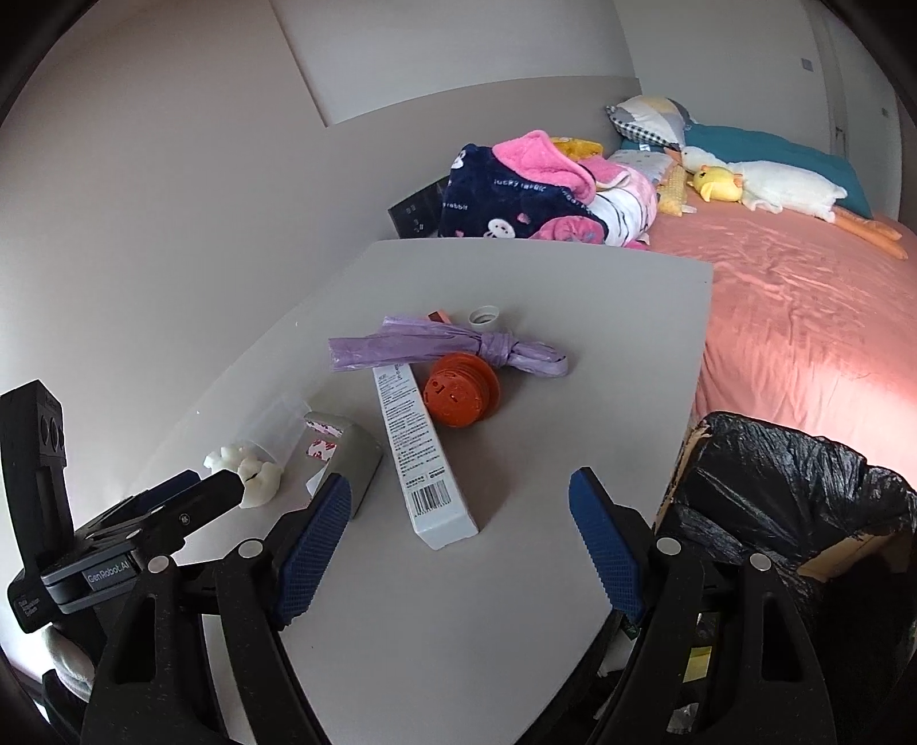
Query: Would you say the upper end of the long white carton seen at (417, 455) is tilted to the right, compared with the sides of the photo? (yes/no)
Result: No.
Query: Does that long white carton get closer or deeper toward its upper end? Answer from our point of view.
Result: Deeper.
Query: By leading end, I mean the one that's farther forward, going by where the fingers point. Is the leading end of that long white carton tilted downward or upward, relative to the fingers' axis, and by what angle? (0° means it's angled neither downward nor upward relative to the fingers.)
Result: Upward by 25°.
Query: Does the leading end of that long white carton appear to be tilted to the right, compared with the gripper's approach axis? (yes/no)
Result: No.
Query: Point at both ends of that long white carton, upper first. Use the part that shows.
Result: (389, 363) and (449, 545)
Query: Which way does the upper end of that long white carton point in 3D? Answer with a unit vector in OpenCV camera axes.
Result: [-0.32, -0.58, 0.75]
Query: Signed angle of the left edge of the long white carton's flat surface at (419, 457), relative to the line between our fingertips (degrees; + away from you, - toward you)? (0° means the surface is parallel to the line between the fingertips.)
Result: 17
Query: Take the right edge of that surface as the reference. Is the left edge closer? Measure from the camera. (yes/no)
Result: No.
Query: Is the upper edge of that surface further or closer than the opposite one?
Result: Further.
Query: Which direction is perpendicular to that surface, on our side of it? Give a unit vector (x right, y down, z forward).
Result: [-0.29, -0.70, -0.66]
